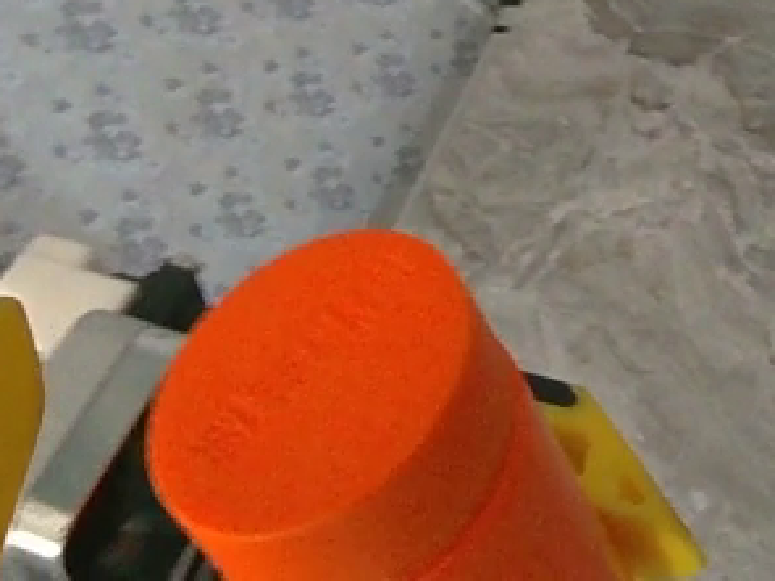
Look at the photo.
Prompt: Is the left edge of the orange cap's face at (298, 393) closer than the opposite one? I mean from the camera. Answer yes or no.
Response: No.

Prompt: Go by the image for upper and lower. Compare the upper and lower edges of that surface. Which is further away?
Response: The upper edge.

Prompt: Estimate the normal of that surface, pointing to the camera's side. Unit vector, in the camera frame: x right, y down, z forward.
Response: [-0.30, -0.59, -0.75]

